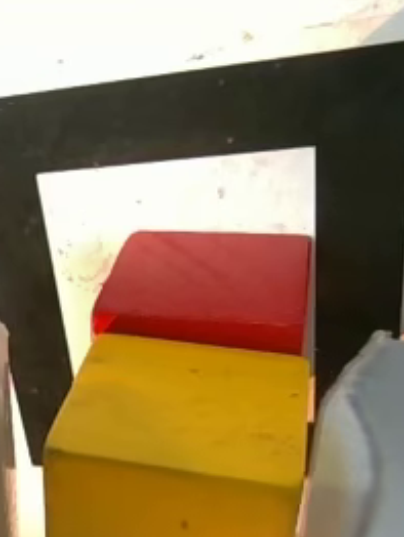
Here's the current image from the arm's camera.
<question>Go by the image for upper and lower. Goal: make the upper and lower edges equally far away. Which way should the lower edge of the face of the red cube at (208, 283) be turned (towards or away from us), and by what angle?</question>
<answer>Turn it 63 degrees away from us.</answer>
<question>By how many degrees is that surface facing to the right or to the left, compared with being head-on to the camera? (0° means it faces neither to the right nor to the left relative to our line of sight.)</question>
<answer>5 degrees right.</answer>
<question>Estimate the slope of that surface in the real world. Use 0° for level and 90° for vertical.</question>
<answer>89 degrees.</answer>
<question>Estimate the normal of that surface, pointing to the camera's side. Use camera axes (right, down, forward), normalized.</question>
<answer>(0.04, -0.90, -0.44)</answer>
